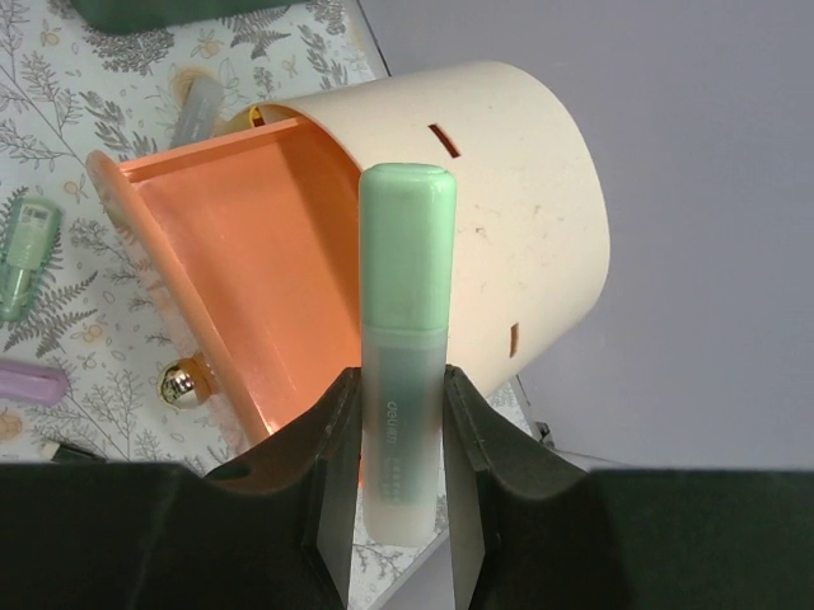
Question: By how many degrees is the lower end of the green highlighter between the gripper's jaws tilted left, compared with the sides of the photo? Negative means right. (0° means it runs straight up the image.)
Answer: 3

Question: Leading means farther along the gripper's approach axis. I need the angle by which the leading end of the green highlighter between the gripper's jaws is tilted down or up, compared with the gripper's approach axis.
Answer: 59 deg up

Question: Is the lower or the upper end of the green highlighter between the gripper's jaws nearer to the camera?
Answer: upper

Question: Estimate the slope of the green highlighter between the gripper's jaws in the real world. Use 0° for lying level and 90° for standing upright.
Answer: 18 deg

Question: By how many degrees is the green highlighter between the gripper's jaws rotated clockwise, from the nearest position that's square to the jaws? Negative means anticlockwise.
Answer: 4

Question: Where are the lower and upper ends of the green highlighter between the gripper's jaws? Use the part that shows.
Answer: <393, 545> and <414, 164>

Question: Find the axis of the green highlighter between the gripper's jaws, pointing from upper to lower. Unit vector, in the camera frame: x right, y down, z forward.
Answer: x=-0.05, y=0.95, z=0.32

